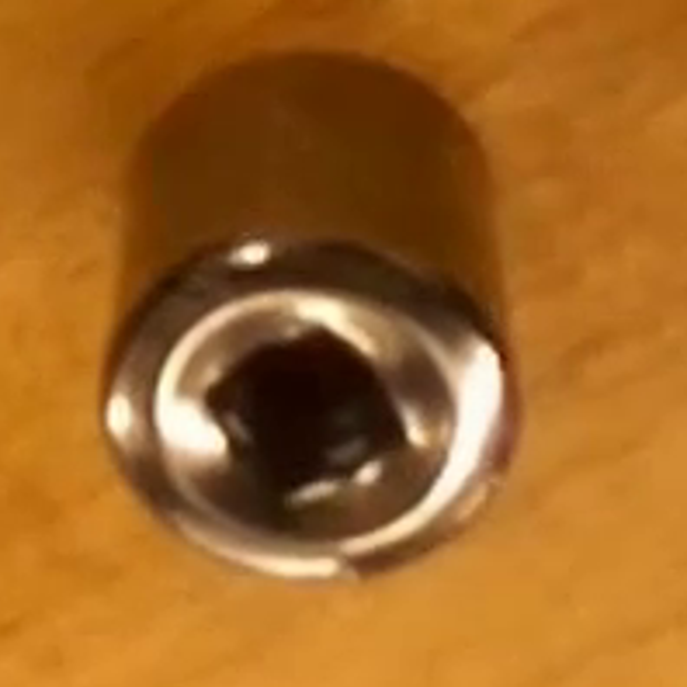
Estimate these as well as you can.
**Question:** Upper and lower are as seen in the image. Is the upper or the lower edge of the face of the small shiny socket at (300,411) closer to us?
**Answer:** Upper.

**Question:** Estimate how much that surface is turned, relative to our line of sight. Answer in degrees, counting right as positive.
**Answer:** -4

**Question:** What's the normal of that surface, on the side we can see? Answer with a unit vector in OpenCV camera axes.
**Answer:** x=-0.04, y=0.41, z=-0.91

